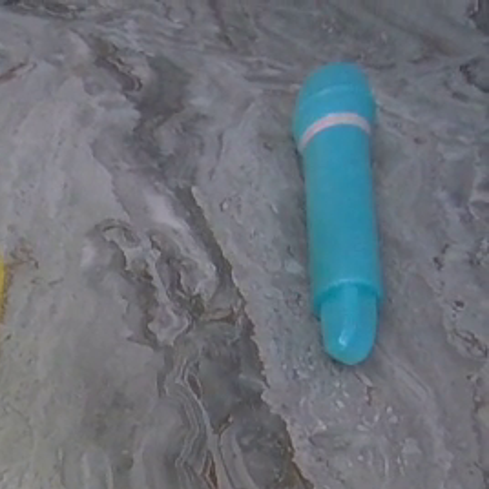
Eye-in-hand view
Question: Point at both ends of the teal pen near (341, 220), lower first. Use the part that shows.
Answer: (352, 364) and (329, 65)

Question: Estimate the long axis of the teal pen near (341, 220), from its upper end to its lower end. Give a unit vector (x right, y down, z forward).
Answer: [0.02, 0.67, -0.74]

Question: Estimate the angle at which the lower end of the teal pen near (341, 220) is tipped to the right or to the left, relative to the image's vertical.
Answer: Right by 4 degrees.

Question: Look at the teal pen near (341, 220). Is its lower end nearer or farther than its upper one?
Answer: Nearer.

